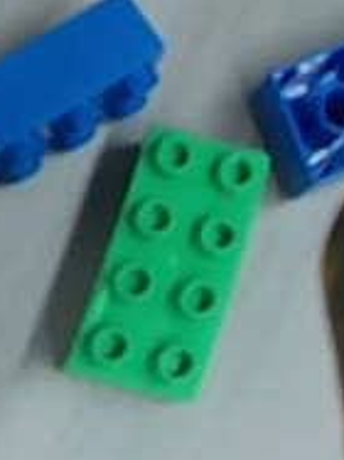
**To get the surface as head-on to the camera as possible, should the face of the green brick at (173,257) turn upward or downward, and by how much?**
Turn it downward by 9°

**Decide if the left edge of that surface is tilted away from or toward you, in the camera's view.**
Toward me

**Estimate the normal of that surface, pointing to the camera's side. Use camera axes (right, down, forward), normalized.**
(0.18, -0.18, -0.97)

